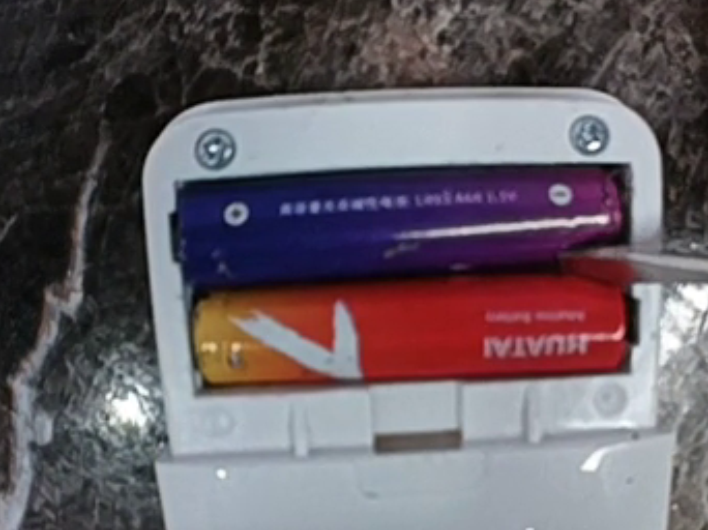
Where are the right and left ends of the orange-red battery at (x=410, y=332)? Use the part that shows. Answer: (x=626, y=322) and (x=193, y=343)
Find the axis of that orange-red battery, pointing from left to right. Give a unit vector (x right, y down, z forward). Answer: [1.00, -0.05, -0.04]
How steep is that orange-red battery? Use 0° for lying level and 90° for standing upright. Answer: 1°.
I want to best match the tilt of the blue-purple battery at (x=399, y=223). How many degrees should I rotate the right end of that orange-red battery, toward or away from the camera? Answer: Turn it 2° away from the camera.
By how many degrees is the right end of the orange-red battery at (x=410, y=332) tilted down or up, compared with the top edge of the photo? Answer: 3° up.
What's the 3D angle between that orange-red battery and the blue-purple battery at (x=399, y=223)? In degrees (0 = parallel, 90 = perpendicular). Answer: 2°.
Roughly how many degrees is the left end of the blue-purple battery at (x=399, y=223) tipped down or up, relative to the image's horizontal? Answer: 4° down.
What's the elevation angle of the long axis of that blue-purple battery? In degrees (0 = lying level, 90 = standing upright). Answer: 1°.
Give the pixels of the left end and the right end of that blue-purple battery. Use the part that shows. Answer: (x=175, y=241) and (x=623, y=213)
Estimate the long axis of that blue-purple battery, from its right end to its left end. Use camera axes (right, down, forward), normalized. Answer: [-1.00, 0.07, 0.01]
